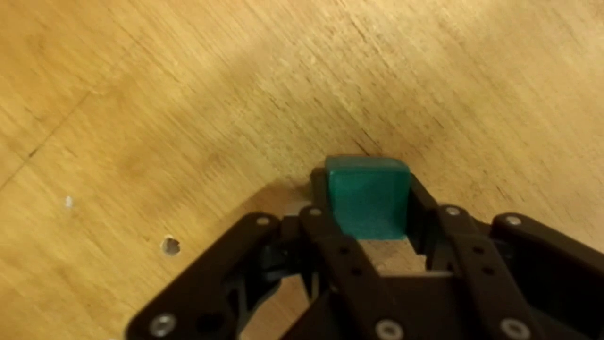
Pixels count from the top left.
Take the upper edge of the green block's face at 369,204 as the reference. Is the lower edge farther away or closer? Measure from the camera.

farther away

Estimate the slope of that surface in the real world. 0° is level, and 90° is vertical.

3°

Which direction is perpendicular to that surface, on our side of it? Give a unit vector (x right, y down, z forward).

(0.01, 0.21, -0.98)

